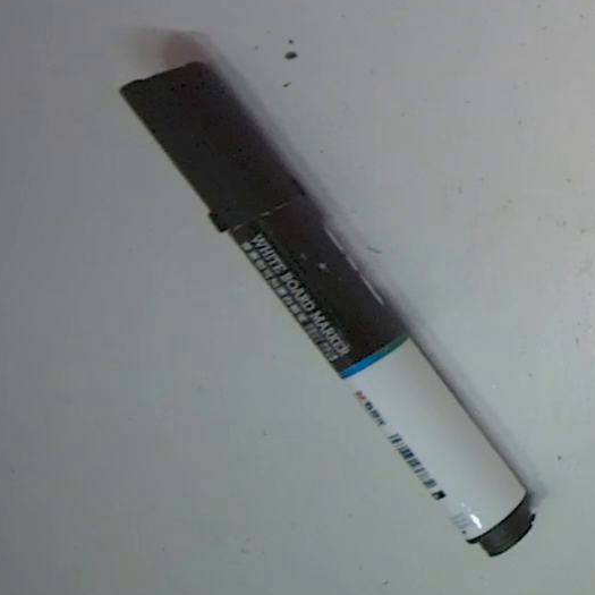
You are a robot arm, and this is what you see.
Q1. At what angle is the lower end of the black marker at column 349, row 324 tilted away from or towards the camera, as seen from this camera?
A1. 5 deg away.

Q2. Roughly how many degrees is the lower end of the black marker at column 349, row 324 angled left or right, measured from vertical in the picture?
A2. 38 deg right.

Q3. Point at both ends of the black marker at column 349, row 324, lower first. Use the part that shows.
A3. column 517, row 542 and column 156, row 72

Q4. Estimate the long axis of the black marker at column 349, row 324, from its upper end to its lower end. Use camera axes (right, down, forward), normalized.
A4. [0.54, 0.84, 0.05]

